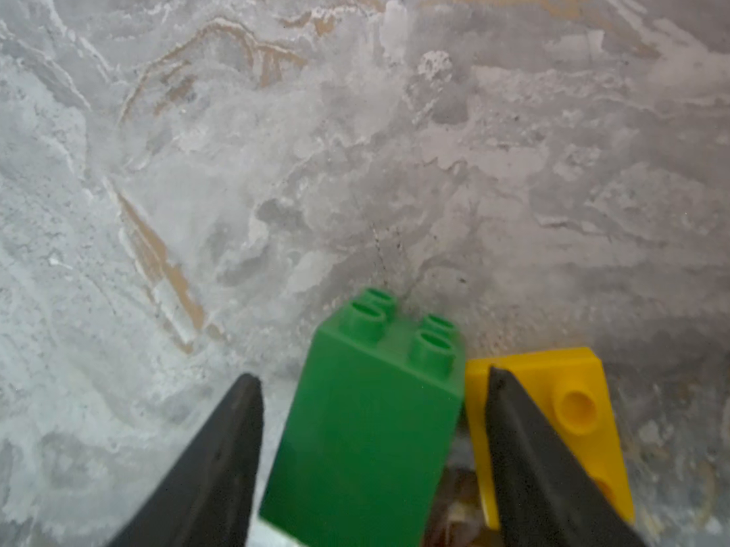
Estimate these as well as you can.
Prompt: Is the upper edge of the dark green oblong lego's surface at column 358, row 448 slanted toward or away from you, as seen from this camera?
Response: Toward me

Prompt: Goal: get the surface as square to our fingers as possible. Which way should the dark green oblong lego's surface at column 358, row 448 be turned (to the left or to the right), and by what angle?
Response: Turn it to the right by 13 degrees

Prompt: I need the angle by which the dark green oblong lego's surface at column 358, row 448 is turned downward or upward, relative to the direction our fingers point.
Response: Upward by 35 degrees

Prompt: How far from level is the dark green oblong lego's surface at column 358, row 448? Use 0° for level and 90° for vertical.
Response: 3 degrees

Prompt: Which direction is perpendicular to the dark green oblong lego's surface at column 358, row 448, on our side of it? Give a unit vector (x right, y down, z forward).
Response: [-0.19, 0.13, -0.97]

